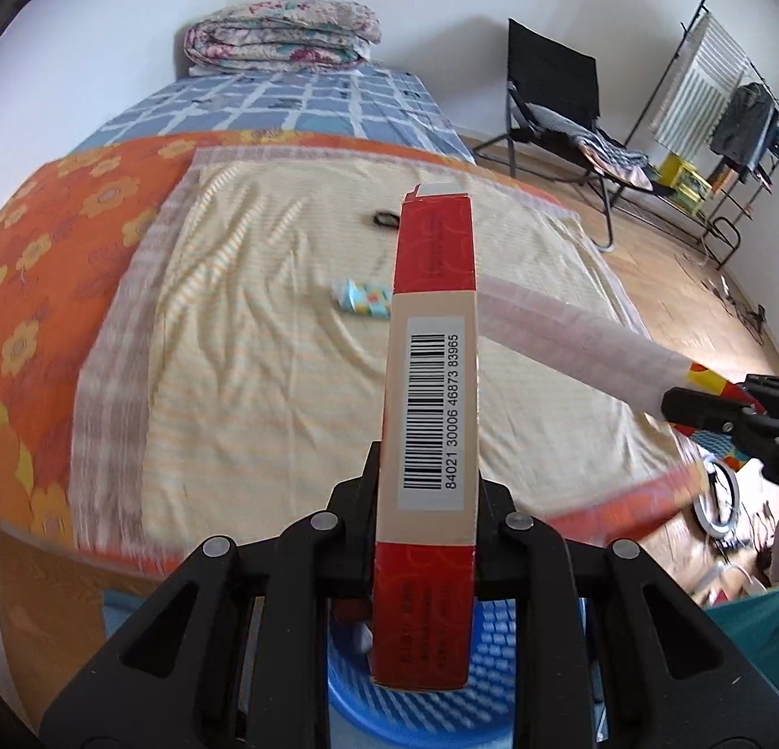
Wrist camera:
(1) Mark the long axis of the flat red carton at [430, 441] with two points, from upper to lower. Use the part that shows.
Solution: [441, 186] and [413, 691]
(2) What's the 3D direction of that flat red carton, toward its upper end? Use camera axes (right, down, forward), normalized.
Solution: x=0.09, y=-0.94, z=0.33
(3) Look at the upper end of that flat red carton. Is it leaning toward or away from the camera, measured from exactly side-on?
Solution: away
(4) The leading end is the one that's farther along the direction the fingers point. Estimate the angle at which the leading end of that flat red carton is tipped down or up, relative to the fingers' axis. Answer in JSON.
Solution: {"direction": "up", "degrees": 53}
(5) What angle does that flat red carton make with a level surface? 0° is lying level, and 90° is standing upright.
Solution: 12°
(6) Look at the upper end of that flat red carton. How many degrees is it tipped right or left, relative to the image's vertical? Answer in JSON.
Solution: {"direction": "right", "degrees": 3}
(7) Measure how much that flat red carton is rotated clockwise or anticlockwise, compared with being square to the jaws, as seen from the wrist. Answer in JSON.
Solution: {"direction": "clockwise", "degrees": 4}
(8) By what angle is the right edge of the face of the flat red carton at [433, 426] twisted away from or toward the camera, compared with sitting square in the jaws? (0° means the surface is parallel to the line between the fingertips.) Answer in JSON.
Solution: {"direction": "toward", "degrees": 5}
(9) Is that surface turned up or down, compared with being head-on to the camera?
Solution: up
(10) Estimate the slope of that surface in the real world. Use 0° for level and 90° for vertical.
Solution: 25°
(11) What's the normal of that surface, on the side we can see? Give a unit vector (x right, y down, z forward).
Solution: x=-0.16, y=-0.35, z=-0.92
